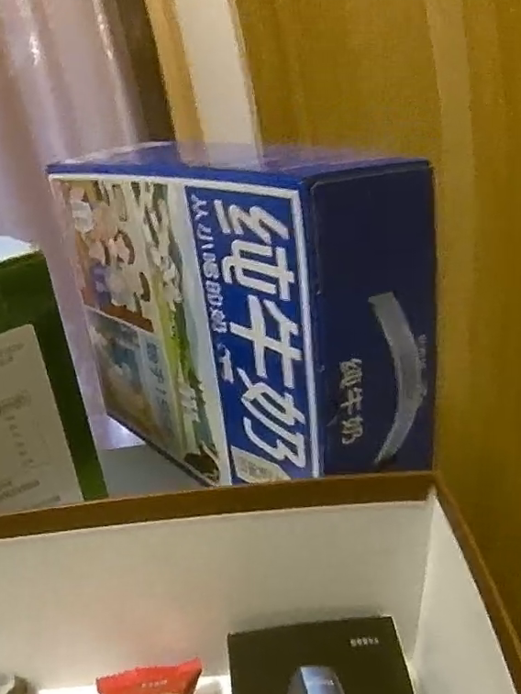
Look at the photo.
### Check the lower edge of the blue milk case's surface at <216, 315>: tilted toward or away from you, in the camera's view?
away

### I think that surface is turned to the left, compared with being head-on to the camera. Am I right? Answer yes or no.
yes

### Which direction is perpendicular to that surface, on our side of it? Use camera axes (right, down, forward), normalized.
[-0.78, 0.30, -0.54]

